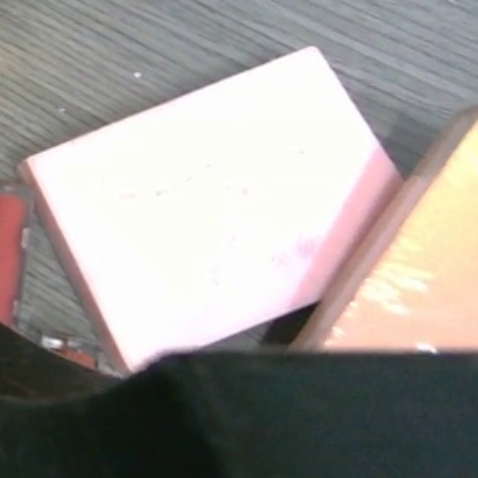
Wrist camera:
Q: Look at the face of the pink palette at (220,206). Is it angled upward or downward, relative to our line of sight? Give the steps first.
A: Normal (right, down, forward): x=0.43, y=-0.14, z=-0.89
Result: Upward.
